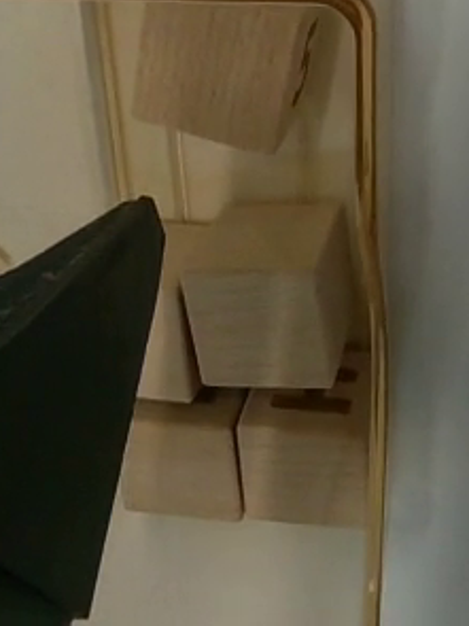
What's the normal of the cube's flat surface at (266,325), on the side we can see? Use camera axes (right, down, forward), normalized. [-0.28, 0.53, -0.80]
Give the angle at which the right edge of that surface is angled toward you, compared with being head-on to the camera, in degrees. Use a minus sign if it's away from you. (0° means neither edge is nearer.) 17
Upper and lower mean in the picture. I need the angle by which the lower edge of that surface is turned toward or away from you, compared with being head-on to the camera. away by 34°
